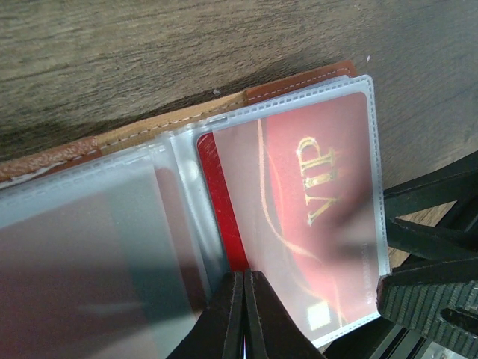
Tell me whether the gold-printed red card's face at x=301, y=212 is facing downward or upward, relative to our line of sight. downward
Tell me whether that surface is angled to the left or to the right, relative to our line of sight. to the right
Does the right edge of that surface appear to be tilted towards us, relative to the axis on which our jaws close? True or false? false
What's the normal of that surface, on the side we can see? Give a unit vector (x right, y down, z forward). [0.33, 0.23, -0.92]
